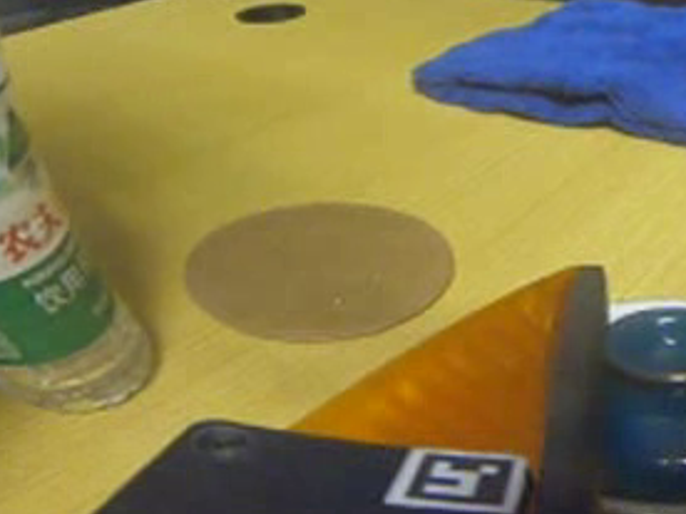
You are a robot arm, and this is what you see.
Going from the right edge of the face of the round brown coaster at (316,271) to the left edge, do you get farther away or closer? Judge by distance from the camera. farther away
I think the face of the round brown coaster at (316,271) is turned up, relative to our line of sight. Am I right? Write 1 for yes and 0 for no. 1
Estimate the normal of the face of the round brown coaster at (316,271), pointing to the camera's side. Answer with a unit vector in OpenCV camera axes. [-0.18, -0.78, -0.60]
